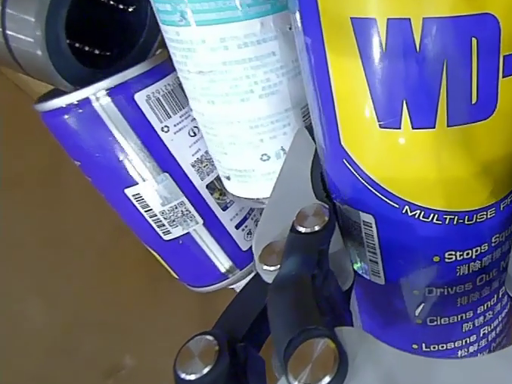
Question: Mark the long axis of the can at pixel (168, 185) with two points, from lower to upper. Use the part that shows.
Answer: (241, 281) and (89, 75)

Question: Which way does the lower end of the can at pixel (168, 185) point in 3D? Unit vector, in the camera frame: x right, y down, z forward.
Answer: [0.45, 0.77, 0.45]

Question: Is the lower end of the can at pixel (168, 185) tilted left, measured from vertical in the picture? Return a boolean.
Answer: false

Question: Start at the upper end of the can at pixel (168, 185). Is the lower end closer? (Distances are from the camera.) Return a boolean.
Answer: false

